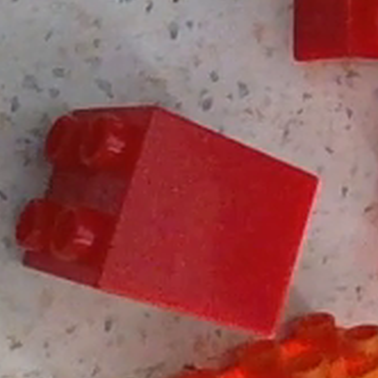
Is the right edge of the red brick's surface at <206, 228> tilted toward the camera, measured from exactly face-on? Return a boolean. False
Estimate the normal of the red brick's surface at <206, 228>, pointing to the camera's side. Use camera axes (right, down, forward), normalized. (0.50, 0.05, -0.86)
